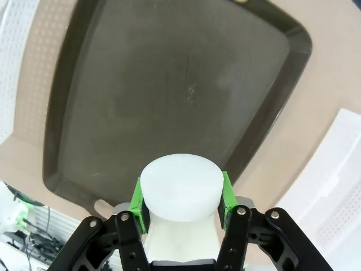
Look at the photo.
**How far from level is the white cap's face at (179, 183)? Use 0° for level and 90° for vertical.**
85°

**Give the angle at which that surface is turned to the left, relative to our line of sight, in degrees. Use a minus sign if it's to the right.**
1

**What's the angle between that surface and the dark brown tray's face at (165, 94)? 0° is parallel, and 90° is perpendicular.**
85°

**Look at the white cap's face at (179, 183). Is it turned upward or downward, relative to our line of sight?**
up

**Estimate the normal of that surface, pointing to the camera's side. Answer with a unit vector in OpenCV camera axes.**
x=-0.01, y=-0.86, z=-0.50

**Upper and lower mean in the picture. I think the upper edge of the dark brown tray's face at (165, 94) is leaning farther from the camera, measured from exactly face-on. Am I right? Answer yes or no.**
no

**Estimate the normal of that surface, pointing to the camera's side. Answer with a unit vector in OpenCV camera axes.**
x=0.01, y=0.42, z=-0.91

